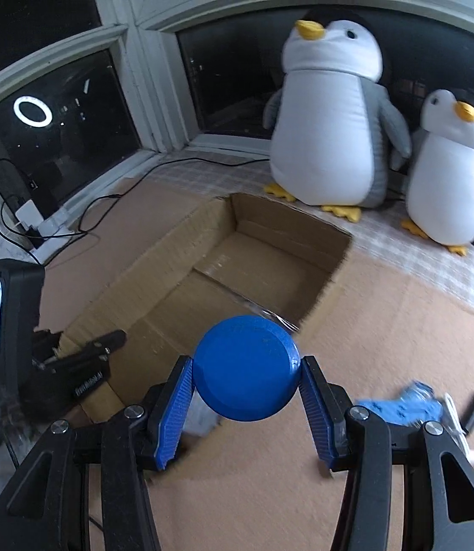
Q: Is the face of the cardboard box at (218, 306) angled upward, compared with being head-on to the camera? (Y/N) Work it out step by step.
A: Normal (right, down, forward): [-0.18, -0.64, -0.75]
Result: Y
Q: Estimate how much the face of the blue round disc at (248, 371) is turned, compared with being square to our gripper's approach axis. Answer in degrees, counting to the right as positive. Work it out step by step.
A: Normal (right, down, forward): [-0.07, -0.40, -0.91]
Fingers: [0.03, -0.19, 0.98]
Result: -3
